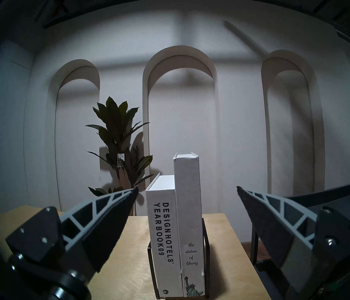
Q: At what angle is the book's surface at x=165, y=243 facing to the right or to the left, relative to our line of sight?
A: Left by 6°.
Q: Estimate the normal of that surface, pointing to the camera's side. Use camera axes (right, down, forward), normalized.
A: [-0.05, 0.02, -1.00]
